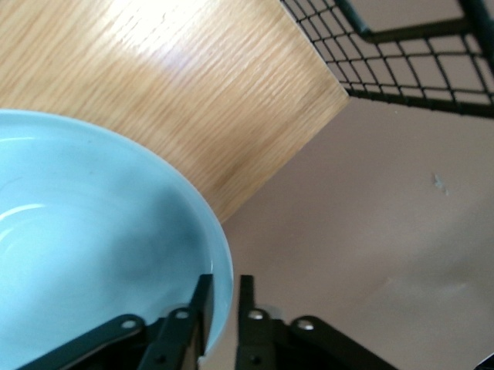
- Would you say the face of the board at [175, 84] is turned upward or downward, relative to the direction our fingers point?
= Downward.
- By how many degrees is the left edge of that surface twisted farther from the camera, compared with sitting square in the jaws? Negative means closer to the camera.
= -9
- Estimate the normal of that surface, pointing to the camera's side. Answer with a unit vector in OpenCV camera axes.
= [0.16, 0.36, -0.92]
